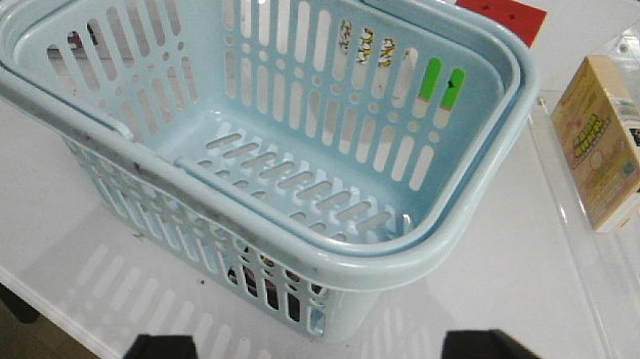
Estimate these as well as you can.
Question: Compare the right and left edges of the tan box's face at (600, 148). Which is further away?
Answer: the left edge

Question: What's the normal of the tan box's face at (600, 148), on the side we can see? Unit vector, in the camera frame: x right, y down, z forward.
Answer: (-1.00, -0.04, -0.08)

